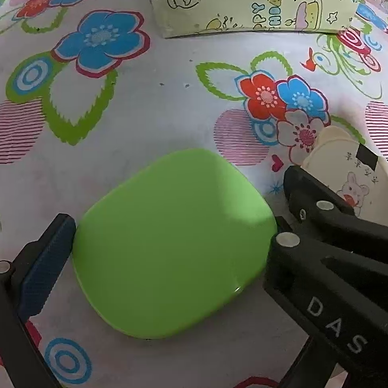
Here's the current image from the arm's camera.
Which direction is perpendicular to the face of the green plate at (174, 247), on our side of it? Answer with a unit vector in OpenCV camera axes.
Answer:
[-0.02, -0.30, -0.95]
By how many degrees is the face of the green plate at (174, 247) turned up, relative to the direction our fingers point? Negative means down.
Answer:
43
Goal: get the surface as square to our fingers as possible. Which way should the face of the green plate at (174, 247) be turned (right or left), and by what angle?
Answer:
Turn it 10° right.
